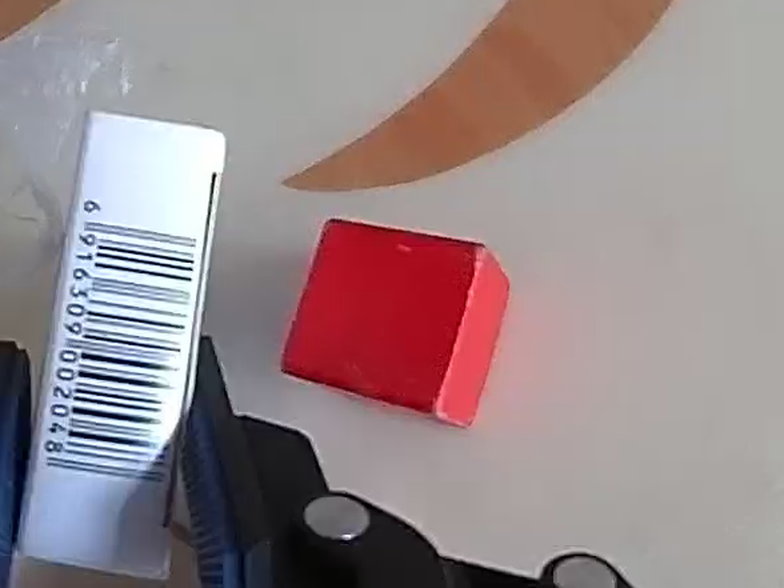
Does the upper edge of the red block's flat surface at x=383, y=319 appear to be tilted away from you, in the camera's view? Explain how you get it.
Normal (right, down, forward): [-0.32, -0.24, -0.92]
Result: yes
